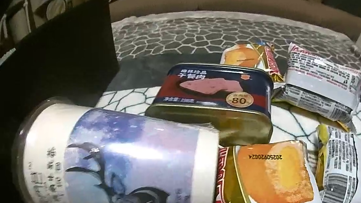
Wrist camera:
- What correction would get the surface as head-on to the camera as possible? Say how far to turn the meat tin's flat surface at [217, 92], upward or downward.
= turn it downward by 53 degrees
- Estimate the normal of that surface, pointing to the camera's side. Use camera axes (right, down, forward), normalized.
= (-0.12, -0.78, -0.62)
